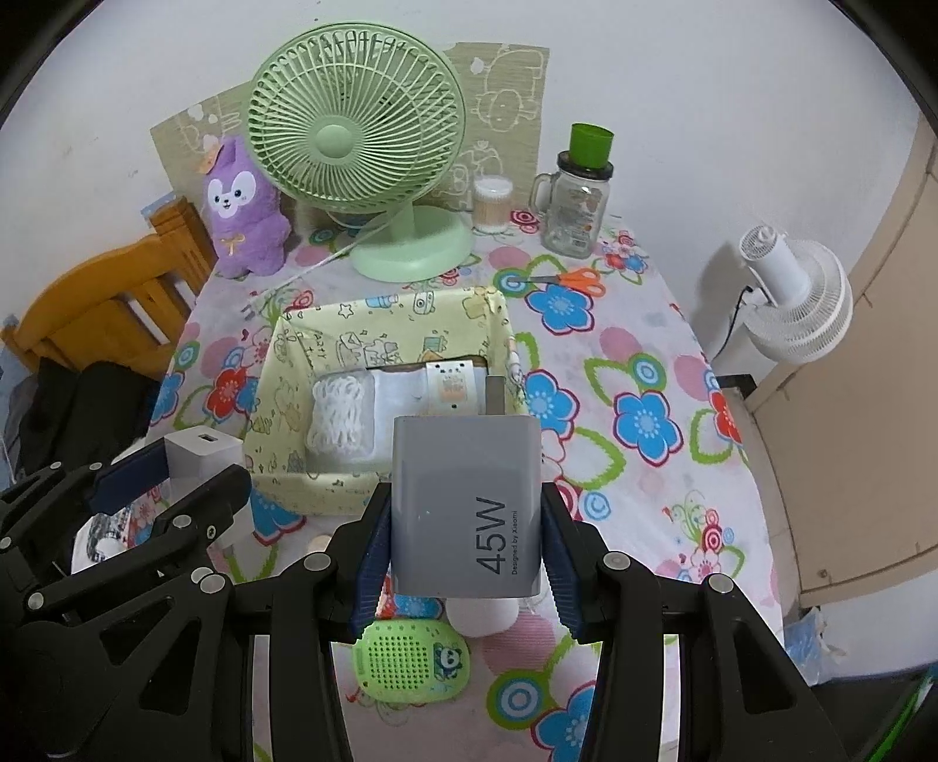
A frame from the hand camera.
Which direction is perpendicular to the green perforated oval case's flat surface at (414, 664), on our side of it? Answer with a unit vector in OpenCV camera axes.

x=-0.01, y=-0.53, z=-0.85

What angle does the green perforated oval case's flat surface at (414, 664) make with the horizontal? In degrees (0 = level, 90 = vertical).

1 degree

